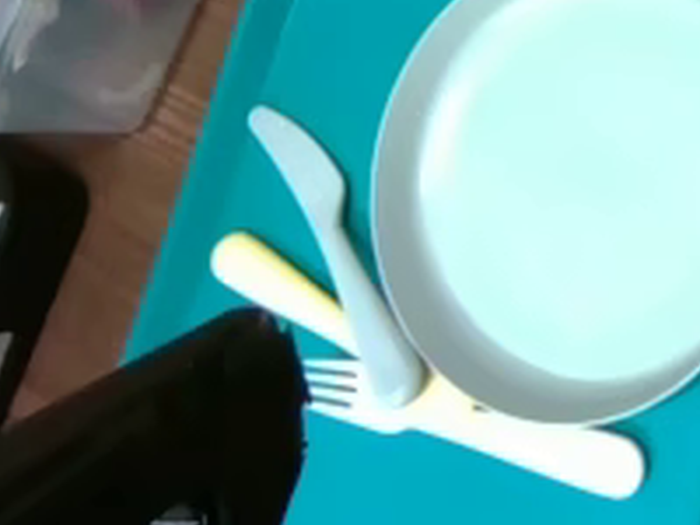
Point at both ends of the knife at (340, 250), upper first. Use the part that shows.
(276, 98) and (405, 403)
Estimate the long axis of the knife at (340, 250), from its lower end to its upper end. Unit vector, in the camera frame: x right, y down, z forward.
(-0.33, -0.73, 0.60)
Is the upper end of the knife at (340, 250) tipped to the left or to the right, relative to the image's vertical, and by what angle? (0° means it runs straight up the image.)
23° to the left.
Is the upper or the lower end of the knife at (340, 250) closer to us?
The lower end.
